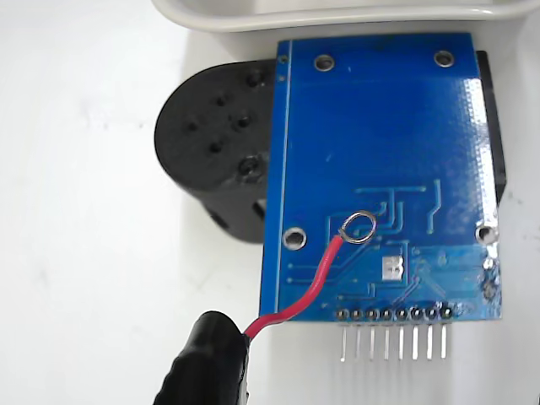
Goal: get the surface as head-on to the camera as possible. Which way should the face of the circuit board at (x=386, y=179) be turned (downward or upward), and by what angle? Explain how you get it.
Normal (right, down, forward): [-0.25, -0.36, -0.90]
Result: Turn it 23° down
